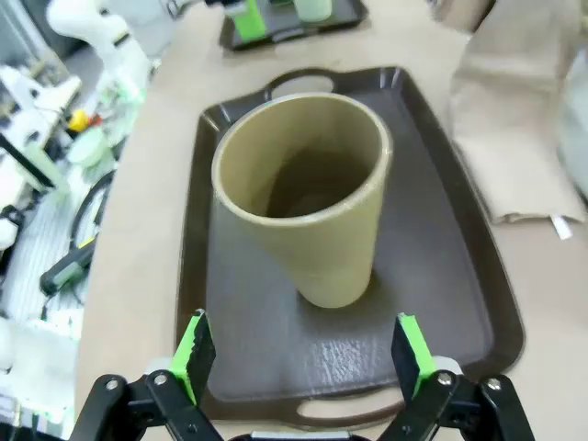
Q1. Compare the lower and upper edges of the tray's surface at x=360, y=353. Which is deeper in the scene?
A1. The upper edge.

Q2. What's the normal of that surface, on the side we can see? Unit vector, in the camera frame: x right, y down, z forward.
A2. [-0.23, -0.51, -0.83]

